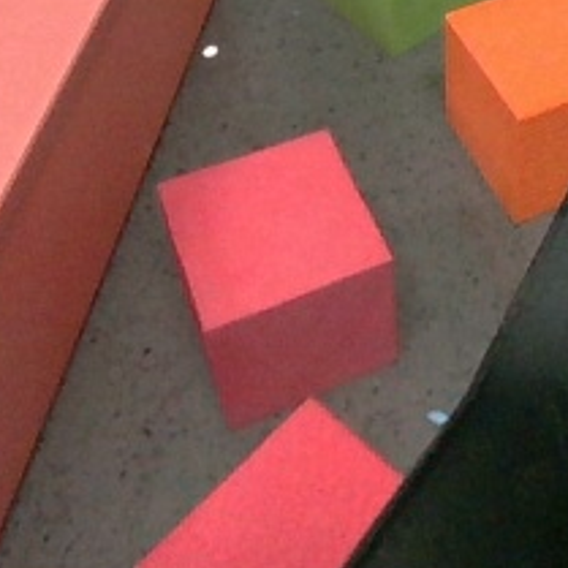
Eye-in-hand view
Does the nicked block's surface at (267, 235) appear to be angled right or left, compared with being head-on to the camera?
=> Left
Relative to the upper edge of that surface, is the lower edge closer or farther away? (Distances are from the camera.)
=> Closer
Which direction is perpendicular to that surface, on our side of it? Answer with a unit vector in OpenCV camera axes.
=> (-0.11, -0.59, -0.80)
